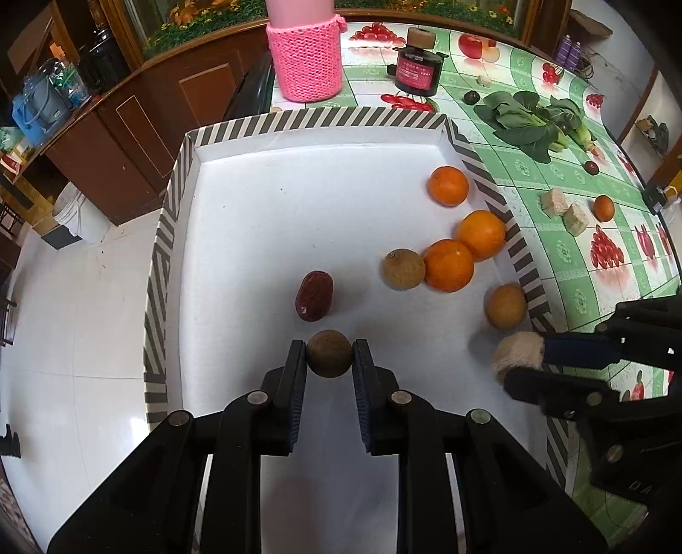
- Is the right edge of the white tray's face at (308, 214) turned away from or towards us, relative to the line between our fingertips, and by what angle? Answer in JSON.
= {"direction": "none", "degrees": 0}
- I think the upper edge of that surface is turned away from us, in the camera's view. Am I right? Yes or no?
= Yes
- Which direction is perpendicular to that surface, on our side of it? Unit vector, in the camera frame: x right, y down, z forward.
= x=0.06, y=-0.39, z=-0.92
